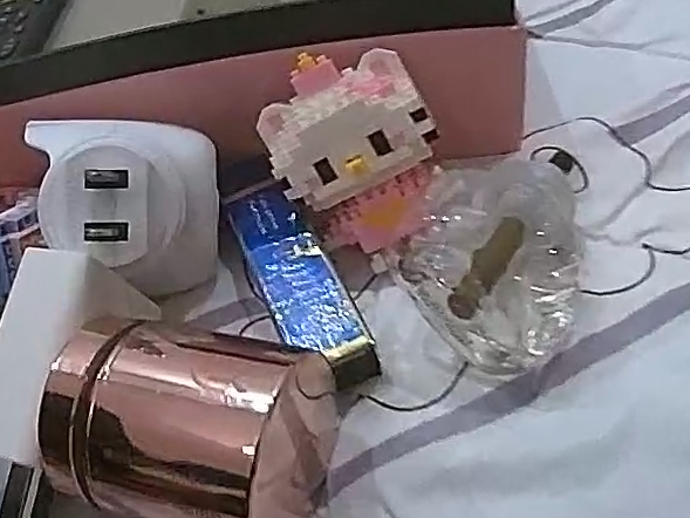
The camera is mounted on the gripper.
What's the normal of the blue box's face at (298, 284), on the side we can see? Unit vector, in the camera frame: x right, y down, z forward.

[-0.15, -0.62, -0.77]

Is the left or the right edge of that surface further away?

the left edge

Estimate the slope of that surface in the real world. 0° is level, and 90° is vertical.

2 degrees

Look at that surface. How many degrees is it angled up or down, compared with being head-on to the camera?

up by 37 degrees

